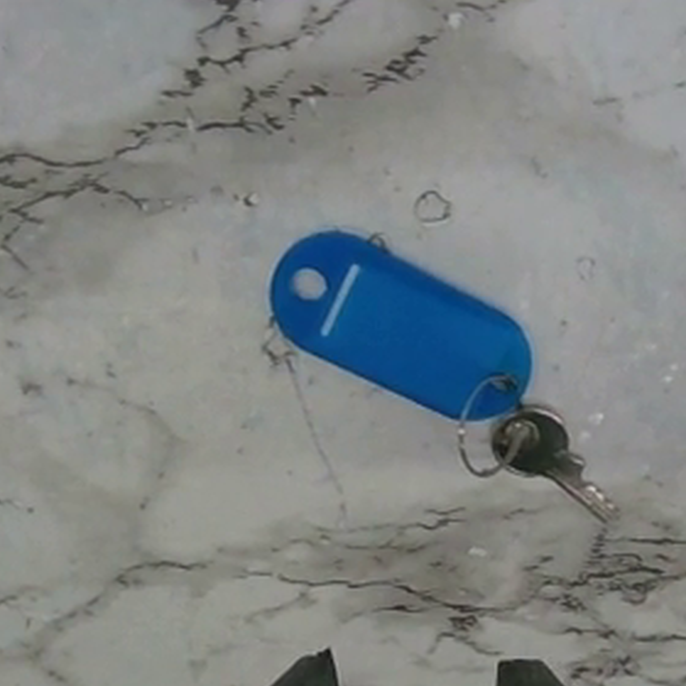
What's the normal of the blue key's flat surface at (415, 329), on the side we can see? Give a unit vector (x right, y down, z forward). (-0.06, 0.34, -0.94)
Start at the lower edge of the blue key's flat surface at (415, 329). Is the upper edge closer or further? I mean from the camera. Closer
